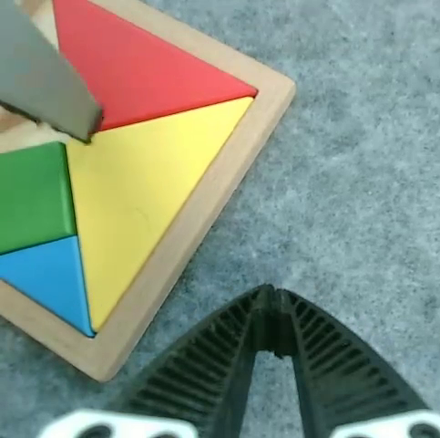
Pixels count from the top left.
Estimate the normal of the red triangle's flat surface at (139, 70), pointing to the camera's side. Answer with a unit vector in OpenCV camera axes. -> (-0.21, -0.24, -0.95)
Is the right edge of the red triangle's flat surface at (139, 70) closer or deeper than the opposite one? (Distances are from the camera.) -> Closer.
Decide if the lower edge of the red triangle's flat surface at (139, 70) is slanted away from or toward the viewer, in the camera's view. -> Toward.
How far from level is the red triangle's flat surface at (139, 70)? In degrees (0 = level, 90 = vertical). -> 1 deg.
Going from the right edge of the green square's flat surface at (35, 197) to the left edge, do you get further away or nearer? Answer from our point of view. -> Further away.
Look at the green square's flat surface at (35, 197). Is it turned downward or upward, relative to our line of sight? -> Up.
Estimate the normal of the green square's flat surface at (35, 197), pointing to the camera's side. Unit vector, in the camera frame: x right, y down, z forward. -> (-0.22, -0.23, -0.95)
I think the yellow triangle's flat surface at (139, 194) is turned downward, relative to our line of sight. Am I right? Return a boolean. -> False
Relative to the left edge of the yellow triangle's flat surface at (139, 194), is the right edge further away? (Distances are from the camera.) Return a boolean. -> False
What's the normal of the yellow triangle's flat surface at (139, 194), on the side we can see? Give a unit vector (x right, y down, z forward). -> (-0.21, -0.23, -0.95)
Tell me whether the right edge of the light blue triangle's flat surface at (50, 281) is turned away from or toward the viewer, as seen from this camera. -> Toward.
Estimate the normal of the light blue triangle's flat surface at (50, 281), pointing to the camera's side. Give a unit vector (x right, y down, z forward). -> (-0.23, -0.21, -0.95)
